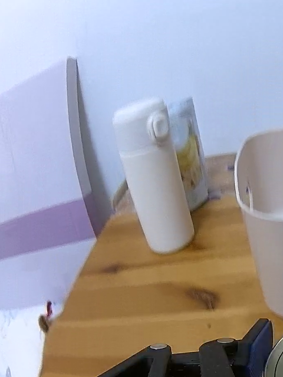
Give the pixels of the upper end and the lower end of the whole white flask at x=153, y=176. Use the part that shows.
x=139, y=100 and x=174, y=251
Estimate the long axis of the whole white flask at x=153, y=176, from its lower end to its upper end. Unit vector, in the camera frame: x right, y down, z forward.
(-0.27, -0.87, -0.42)
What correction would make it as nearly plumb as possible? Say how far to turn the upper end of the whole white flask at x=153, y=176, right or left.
Turn it 2 degrees left
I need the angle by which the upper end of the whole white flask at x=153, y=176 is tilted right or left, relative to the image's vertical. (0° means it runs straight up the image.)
13 degrees left
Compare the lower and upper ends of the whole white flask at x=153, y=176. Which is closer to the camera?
The upper end
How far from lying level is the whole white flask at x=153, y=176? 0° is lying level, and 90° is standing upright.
86 degrees
